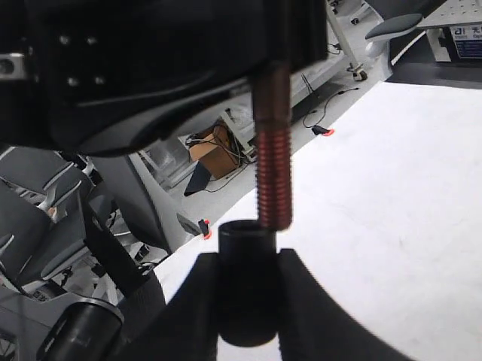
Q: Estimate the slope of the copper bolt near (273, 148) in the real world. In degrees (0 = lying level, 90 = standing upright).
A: 57 deg
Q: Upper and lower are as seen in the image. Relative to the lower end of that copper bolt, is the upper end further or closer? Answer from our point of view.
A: Closer
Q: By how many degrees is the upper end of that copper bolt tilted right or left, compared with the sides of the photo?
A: 1 deg left
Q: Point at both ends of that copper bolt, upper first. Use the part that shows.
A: (272, 64) and (275, 230)
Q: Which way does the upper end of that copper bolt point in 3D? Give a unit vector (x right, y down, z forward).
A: x=-0.04, y=-0.94, z=-0.34
